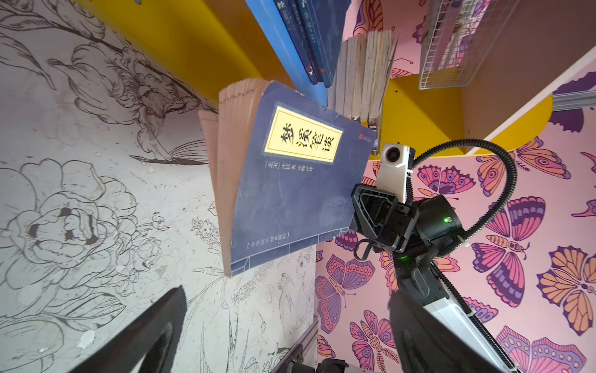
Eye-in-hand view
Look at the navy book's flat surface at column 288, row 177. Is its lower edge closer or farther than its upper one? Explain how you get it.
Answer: Normal (right, down, forward): x=0.72, y=0.32, z=-0.61
Result: farther
